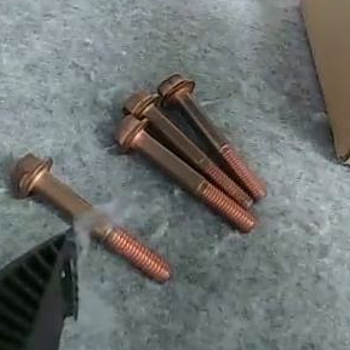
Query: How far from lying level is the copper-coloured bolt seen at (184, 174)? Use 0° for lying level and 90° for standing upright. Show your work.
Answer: Ends: left (119, 123); right (252, 228)
Axis, right to left (right, down, forward): x=-0.78, y=-0.62, z=0.05
Up: x=0.32, y=-0.61, z=-0.73
Result: 5 deg
